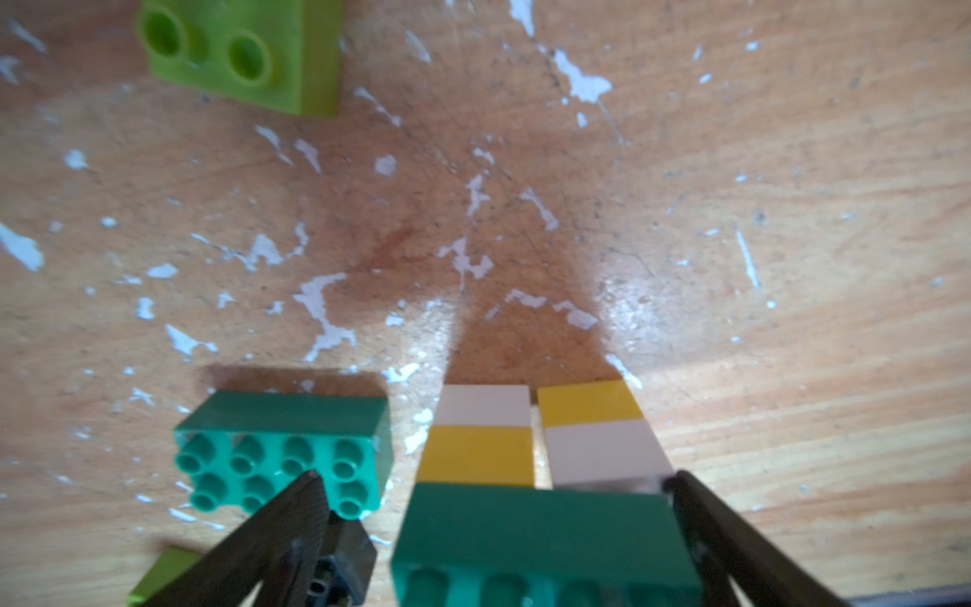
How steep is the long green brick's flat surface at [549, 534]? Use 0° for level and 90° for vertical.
90°.

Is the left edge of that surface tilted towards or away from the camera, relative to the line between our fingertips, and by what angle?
Away from the camera by 2°.

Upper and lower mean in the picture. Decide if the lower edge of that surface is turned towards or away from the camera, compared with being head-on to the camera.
Towards the camera.

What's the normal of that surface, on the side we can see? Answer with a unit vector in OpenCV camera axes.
[-0.04, -0.91, -0.41]

